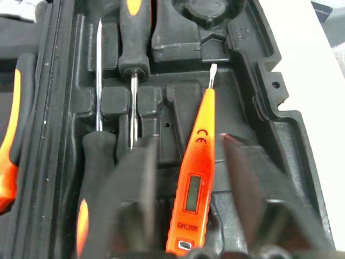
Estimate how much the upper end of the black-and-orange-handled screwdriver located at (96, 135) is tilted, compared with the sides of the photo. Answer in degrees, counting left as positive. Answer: -3
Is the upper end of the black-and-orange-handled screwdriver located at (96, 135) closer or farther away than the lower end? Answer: farther away
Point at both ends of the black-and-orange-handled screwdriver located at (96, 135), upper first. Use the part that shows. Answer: (103, 21) and (89, 255)
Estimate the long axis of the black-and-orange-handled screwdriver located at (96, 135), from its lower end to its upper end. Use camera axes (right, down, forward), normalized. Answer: (-0.09, -0.91, 0.40)
